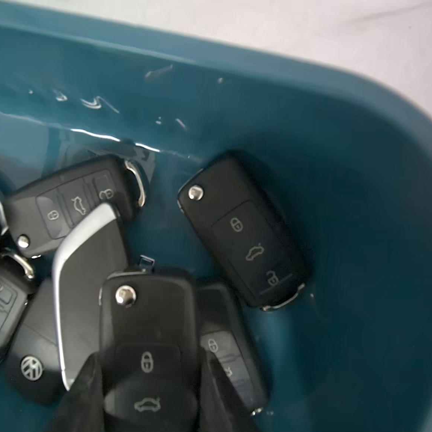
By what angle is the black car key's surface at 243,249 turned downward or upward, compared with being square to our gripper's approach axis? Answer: 18° upward
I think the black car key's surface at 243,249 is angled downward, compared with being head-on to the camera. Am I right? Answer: Yes
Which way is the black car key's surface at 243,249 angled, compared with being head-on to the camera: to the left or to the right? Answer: To the right
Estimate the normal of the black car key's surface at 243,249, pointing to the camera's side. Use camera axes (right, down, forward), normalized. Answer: (0.13, 0.11, -0.99)
